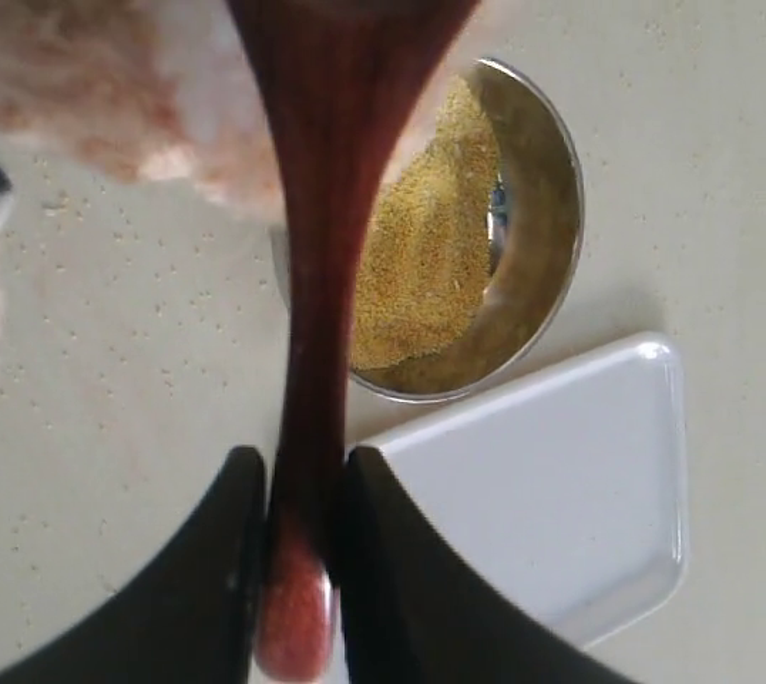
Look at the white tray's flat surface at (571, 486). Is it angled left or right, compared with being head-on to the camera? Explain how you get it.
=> Normal (right, down, forward): x=0.47, y=0.25, z=-0.85
Result: Right.
